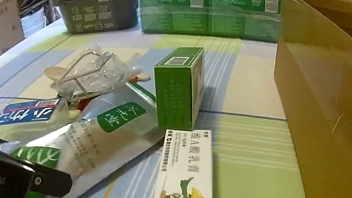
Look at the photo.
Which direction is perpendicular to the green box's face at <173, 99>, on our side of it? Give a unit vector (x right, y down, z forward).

x=-0.16, y=0.30, z=-0.94

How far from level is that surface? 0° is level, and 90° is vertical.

77°

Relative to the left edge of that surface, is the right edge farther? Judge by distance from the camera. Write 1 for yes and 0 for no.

0

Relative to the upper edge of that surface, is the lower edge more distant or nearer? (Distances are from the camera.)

more distant

